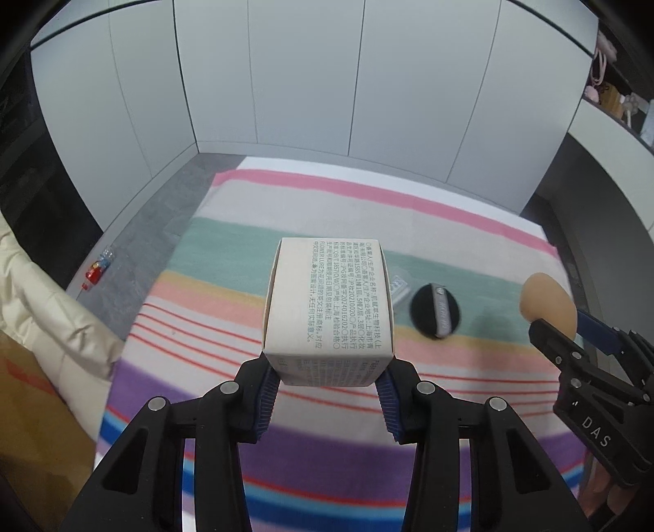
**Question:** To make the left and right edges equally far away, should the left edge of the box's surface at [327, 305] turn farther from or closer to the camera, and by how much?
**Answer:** 0 degrees

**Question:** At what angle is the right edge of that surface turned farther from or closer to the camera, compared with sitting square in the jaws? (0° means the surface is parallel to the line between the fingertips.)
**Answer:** closer by 1 degree

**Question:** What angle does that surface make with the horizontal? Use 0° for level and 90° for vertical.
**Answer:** 4 degrees

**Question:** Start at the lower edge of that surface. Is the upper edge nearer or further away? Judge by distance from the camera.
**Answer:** further away

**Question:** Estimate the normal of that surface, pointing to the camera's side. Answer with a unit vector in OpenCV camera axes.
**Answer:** x=0.00, y=-0.56, z=-0.83

